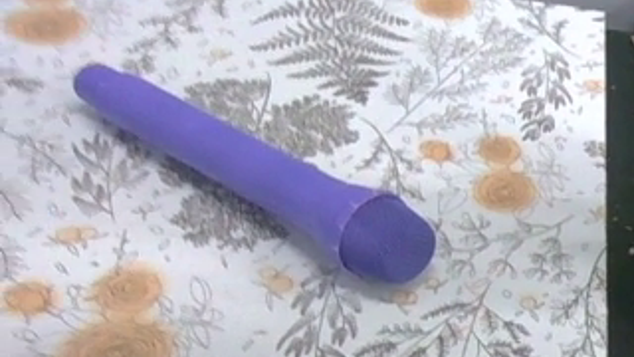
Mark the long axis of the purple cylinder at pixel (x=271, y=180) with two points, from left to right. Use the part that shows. (x=78, y=71) and (x=425, y=267)
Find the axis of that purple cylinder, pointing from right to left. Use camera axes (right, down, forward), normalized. x=-0.65, y=-0.39, z=0.65
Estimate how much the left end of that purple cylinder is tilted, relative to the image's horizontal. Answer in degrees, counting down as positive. -29
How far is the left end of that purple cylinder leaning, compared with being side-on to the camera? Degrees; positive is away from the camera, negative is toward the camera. 44
